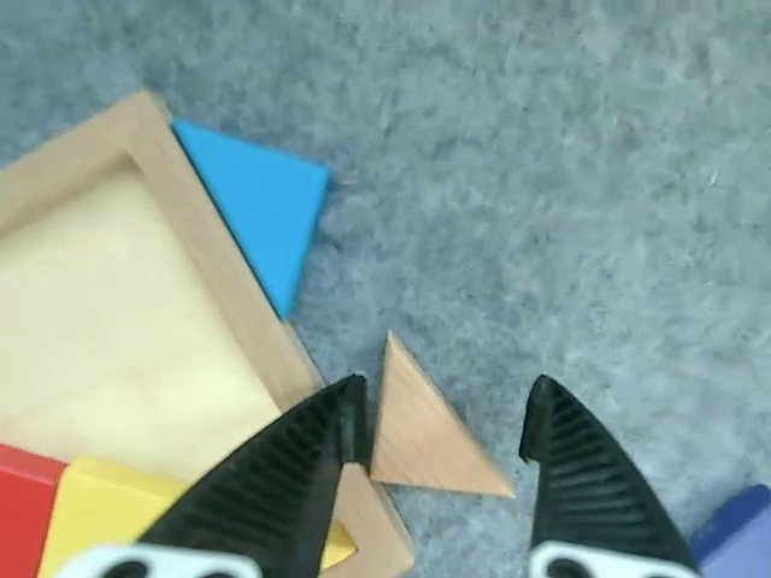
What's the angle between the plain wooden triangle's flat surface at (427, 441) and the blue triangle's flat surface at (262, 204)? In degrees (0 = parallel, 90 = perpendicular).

0 degrees

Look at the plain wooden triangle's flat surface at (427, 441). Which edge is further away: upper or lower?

the lower edge

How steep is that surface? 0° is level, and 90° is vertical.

2 degrees

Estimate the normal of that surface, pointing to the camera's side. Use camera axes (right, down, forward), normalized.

[0.02, 0.08, -1.00]

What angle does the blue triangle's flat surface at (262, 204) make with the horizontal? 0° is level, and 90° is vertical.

2 degrees

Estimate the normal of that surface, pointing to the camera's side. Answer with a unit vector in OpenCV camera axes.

[0.01, 0.08, -1.00]

